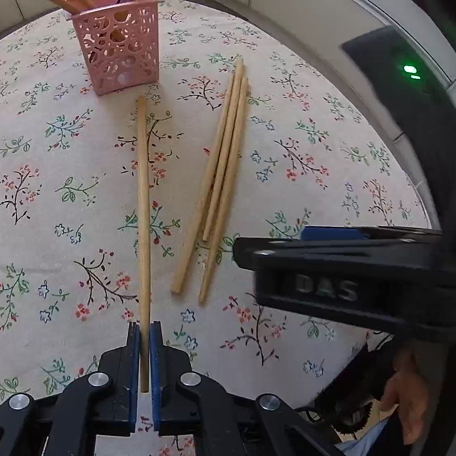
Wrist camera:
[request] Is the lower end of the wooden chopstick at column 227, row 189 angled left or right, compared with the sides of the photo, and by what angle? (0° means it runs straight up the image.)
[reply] Left by 11 deg
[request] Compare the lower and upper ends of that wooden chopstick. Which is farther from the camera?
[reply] Upper
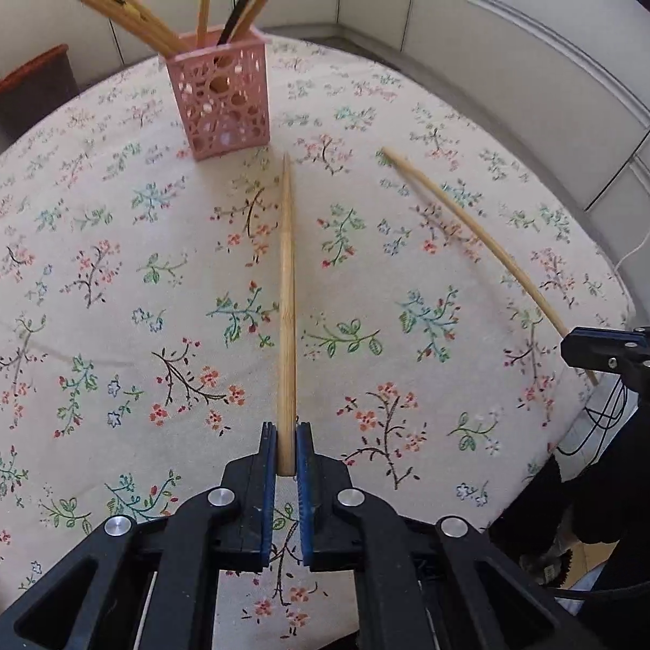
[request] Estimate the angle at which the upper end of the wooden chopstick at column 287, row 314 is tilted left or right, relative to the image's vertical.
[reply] 0 deg
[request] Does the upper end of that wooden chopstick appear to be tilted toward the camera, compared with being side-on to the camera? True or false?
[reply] False
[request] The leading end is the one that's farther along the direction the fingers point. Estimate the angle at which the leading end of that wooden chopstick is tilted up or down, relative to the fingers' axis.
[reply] Up by 44 deg
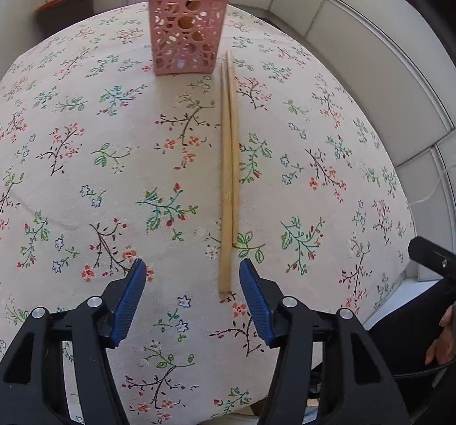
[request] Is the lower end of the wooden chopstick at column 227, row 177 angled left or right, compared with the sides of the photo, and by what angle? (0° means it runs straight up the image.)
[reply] 0 deg
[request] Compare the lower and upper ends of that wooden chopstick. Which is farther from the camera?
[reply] Upper
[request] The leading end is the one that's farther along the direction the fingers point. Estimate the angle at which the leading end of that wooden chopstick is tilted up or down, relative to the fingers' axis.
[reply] Up by 61 deg
